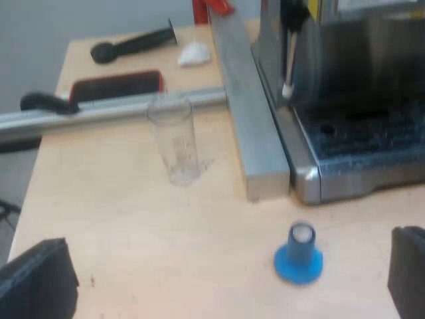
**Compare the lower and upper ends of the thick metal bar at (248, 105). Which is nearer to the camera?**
lower

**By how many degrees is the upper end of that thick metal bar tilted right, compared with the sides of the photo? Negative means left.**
-15

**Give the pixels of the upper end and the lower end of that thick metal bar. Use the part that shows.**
(222, 5) and (273, 197)

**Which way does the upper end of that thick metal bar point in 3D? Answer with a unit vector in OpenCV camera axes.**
(-0.10, -0.71, 0.70)

